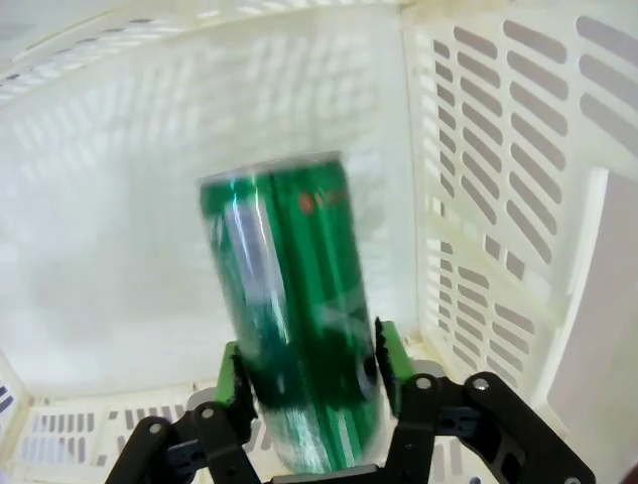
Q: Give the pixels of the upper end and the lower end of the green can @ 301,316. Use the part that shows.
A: 269,162 and 337,469
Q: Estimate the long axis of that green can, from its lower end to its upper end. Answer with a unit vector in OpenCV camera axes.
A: [-0.17, -0.96, -0.22]
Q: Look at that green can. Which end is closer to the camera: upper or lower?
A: The upper end
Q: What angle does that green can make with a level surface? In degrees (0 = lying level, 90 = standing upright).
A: 13°
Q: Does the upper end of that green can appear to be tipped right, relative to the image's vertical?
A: Nope
